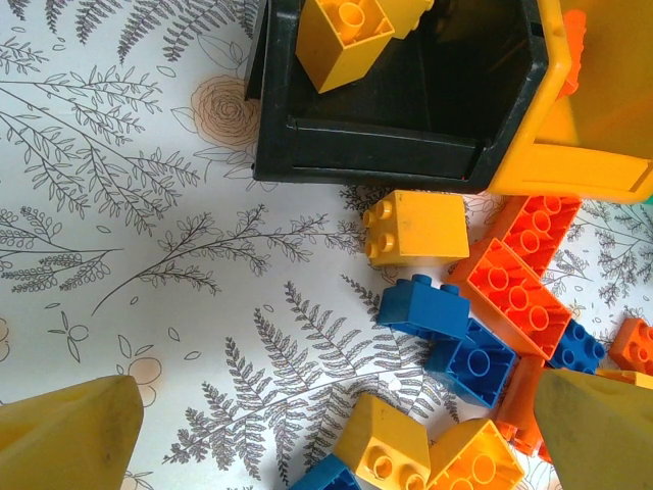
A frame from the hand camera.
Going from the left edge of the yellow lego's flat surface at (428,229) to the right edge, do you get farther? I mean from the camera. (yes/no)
Yes.
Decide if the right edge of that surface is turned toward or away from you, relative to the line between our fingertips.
Away.
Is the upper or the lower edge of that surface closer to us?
Lower.
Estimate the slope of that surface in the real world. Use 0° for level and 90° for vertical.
0 deg.
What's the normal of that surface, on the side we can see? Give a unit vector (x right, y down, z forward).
(0.31, -0.20, -0.93)
